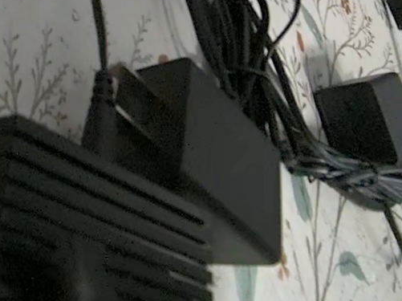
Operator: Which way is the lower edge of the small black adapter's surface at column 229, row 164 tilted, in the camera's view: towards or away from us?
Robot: Towards
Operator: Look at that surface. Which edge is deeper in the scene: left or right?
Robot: Right
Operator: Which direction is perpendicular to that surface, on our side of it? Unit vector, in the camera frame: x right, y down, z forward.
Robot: (0.86, -0.10, -0.51)
